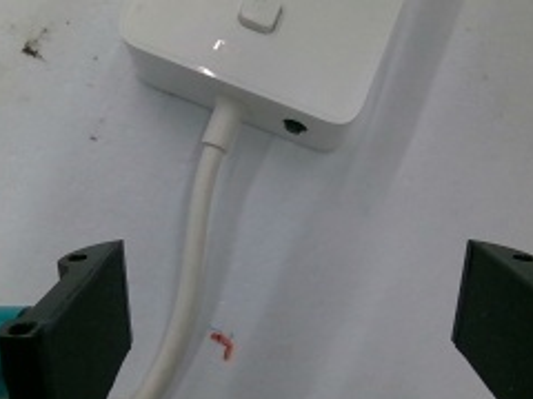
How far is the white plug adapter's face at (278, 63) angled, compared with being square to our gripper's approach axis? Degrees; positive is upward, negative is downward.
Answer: 20
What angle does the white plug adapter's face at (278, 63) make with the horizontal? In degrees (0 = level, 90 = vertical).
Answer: 0°
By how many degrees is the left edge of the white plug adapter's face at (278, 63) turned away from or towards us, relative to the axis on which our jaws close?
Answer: 1° towards
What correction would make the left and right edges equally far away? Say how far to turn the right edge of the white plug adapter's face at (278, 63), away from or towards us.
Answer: Turn it 5° towards us
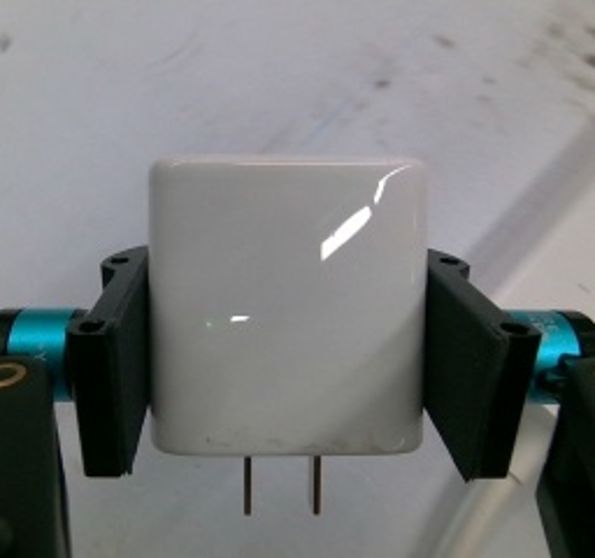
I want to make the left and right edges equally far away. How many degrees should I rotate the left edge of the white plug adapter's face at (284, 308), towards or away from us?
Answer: Turn it 7° away from us
